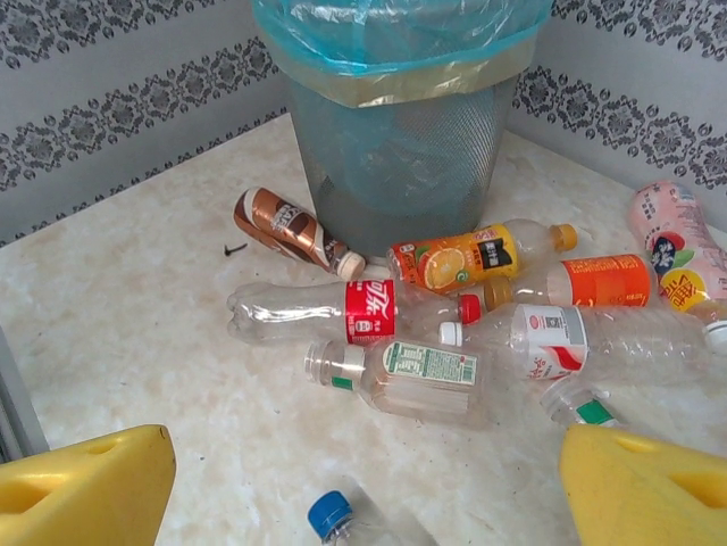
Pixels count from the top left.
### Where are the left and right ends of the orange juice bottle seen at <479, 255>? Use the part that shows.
<390, 274> and <576, 234>

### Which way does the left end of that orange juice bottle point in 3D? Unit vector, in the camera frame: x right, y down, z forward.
x=-0.96, y=0.20, z=-0.18

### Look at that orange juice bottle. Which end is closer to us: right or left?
Left.

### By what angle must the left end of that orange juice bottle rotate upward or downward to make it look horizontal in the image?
Turn it 12° up.

